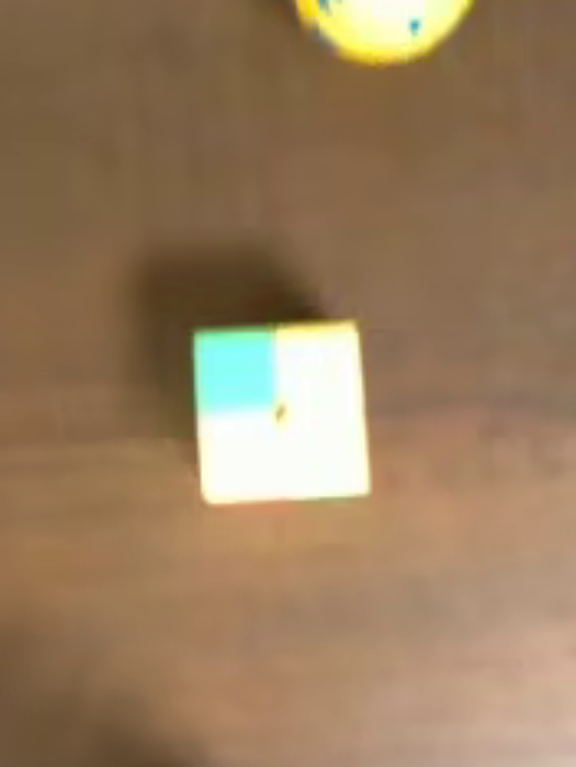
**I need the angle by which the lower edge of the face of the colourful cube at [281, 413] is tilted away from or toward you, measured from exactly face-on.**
1 degree toward me

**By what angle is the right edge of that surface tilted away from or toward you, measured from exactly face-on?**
0 degrees

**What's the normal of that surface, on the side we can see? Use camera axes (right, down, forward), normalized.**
(0.00, -0.04, -1.00)

